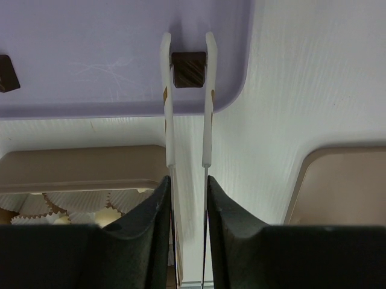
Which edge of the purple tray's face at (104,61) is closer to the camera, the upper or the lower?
Upper.
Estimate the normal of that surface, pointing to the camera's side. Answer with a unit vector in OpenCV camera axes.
(0.02, 0.55, -0.83)
